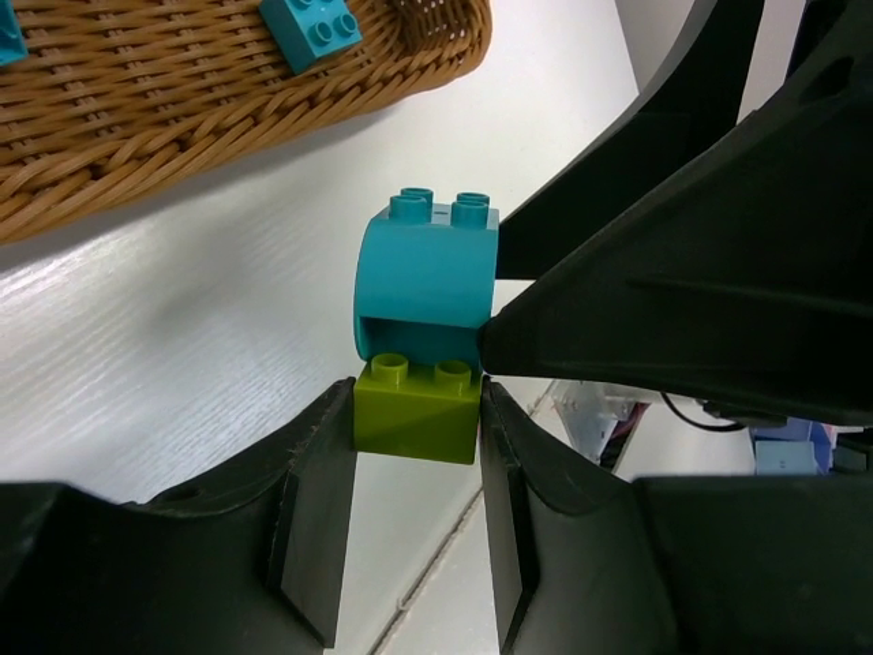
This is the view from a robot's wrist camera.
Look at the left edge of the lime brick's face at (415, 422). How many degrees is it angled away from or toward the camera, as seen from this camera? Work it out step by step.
Normal (right, down, forward): x=-0.09, y=0.40, z=-0.91
Result: 9° away from the camera
